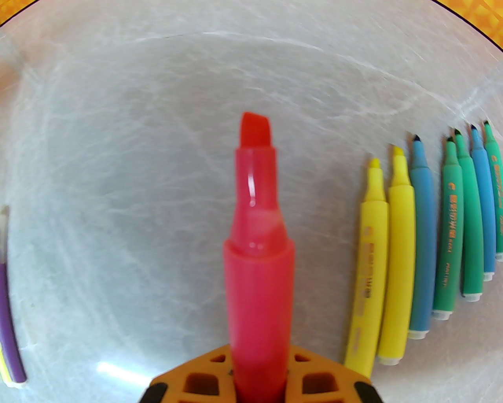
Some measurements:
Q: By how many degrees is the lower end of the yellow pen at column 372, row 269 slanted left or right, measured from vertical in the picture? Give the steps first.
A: Ends: lower column 356, row 376; upper column 372, row 158
Result: Left by 4°.
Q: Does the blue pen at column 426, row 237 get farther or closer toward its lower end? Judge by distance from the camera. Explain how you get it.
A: Ends: lower column 417, row 338; upper column 416, row 135
Axis, upper to lower (right, down, forward): [-0.11, 0.96, -0.26]
Result: Closer.
